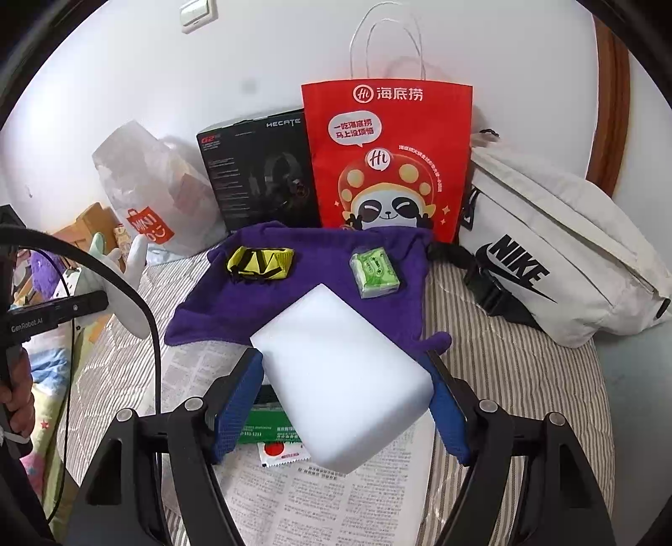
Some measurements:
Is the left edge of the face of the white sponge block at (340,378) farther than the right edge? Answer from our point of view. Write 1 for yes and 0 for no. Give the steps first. Normal (right, down, forward): x=-0.31, y=-0.58, z=-0.75
Result: 1
